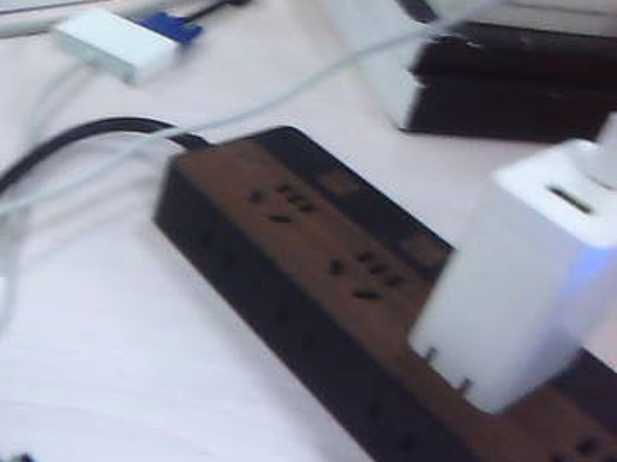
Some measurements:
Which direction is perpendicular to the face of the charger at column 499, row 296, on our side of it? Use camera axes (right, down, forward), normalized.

(-0.72, 0.27, -0.64)

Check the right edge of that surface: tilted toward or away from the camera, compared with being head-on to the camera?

Toward

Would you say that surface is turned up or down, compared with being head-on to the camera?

Down

